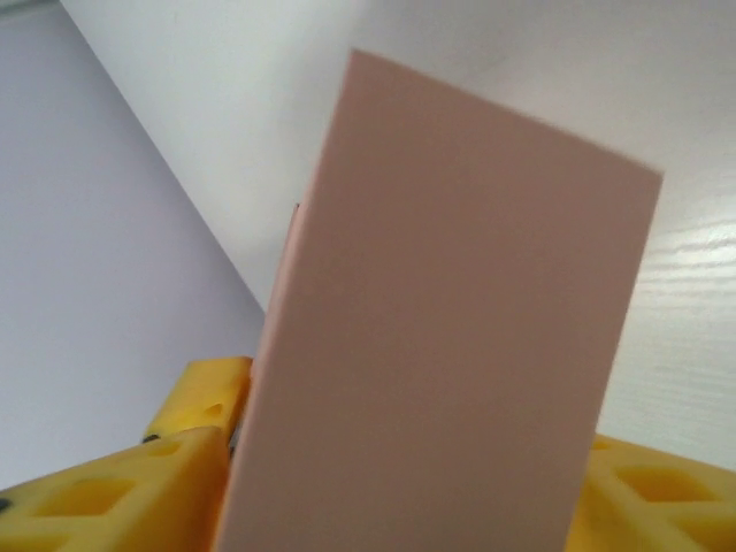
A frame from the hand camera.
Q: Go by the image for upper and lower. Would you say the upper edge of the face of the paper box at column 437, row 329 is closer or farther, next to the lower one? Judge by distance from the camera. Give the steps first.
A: Normal (right, down, forward): x=0.08, y=0.09, z=-0.99
Result: closer
